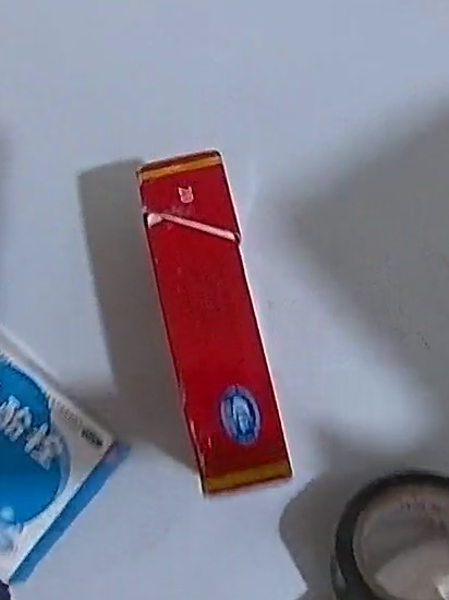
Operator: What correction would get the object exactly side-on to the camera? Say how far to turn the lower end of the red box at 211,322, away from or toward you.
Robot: turn it away from me by 7 deg
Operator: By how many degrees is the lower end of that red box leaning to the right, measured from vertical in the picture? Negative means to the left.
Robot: 11
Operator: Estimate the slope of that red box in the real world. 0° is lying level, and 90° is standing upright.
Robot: 0 deg
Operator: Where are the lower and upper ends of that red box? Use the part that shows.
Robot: 244,487 and 180,156
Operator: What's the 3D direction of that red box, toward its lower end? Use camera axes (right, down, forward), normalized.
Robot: [0.19, 0.97, -0.14]
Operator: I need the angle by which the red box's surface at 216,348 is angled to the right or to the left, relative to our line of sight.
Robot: right by 7 deg
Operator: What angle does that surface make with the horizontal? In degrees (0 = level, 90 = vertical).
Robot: 6 deg
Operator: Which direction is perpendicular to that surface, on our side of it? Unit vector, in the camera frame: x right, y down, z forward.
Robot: [0.14, -0.16, -0.98]
